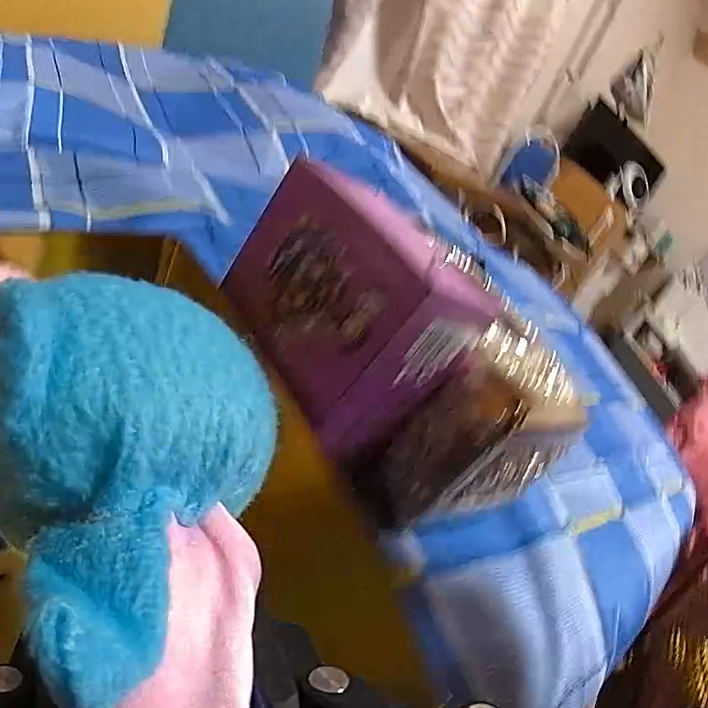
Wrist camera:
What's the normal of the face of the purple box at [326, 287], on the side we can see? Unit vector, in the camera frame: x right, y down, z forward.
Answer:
(-0.62, -0.10, -0.78)
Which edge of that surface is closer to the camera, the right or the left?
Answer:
Right.
